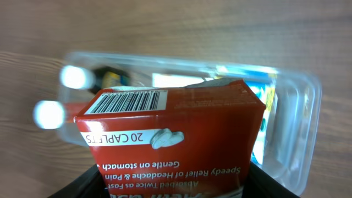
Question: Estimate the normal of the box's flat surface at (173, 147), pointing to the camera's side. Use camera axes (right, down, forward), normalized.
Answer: x=0.01, y=0.41, z=-0.91

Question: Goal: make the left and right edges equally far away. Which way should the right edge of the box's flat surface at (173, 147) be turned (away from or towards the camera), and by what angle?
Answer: 0 degrees.

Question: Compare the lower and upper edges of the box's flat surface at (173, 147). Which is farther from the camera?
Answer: Lower.

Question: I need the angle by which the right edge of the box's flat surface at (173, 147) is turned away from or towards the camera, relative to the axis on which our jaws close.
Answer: Away by 1 degree.

